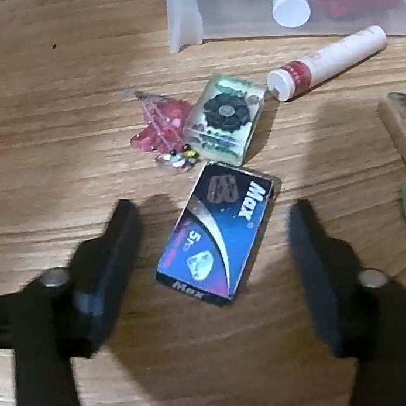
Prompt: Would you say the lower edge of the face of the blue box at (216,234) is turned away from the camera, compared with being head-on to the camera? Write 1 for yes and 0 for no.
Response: 0

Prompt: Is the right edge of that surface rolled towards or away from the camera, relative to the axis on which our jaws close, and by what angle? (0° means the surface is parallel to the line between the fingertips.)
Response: 0 degrees

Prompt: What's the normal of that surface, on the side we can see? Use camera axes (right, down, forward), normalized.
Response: [-0.01, -0.44, -0.90]

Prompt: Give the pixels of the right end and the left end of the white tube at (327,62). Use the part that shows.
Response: (384,33) and (270,91)

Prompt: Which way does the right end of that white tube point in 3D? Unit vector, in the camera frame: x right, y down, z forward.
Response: [0.83, -0.49, 0.27]

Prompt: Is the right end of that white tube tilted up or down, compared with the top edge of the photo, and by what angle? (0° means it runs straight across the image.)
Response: up by 27 degrees

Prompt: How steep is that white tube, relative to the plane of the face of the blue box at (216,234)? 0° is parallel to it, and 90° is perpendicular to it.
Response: 2 degrees

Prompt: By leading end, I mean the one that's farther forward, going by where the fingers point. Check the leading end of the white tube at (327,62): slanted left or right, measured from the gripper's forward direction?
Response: right

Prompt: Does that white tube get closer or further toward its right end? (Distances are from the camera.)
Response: further

